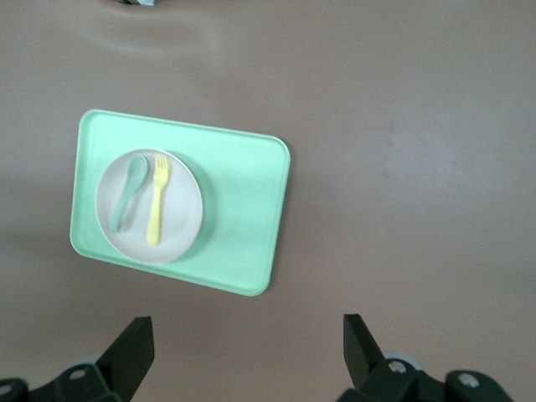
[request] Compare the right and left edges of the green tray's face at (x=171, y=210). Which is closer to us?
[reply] right
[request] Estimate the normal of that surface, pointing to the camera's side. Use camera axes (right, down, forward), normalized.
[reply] x=-0.18, y=0.08, z=-0.98
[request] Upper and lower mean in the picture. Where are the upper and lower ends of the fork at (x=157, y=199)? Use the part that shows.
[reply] (x=164, y=154) and (x=150, y=244)
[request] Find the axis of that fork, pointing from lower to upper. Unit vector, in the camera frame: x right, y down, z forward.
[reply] x=0.18, y=-0.98, z=-0.11
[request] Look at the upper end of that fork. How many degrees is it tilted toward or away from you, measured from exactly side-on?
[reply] toward by 9 degrees
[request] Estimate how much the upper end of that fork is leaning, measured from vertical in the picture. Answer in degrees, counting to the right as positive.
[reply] 8
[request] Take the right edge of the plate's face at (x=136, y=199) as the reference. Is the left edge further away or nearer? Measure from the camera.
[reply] further away
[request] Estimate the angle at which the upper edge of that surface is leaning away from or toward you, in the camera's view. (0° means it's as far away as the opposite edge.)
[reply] toward by 6 degrees
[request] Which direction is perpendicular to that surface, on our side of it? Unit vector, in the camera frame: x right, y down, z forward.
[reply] x=-0.17, y=0.10, z=-0.98
